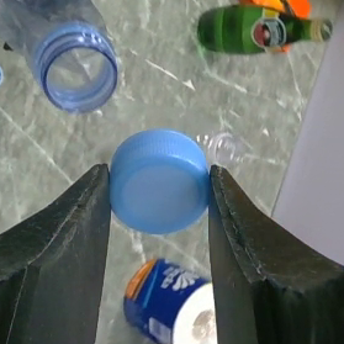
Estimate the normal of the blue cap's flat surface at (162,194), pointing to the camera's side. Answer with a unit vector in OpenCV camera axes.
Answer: x=0.06, y=0.59, z=-0.81
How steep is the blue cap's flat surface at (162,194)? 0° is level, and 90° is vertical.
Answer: 42 degrees
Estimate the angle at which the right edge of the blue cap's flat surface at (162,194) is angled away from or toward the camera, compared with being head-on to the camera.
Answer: away by 3 degrees
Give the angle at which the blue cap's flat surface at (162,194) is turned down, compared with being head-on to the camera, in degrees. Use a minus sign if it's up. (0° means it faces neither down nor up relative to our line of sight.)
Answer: 39
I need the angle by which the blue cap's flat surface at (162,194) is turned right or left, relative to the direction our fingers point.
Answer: right by 4 degrees
